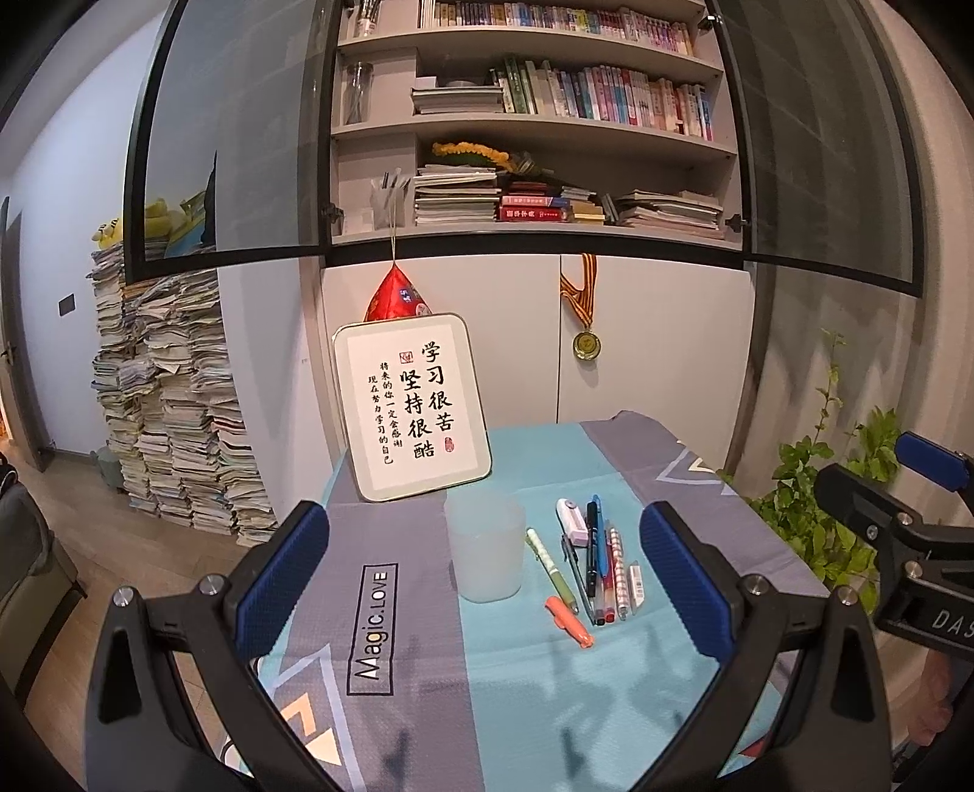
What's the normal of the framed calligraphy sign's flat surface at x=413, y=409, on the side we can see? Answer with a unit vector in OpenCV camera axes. [0.33, -0.10, -0.94]
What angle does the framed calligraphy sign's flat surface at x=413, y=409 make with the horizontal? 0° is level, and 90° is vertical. 65°
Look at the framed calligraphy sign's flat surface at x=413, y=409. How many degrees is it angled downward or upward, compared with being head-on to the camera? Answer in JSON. {"direction": "up", "degrees": 4}
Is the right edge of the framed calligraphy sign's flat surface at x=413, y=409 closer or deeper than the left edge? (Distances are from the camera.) Deeper
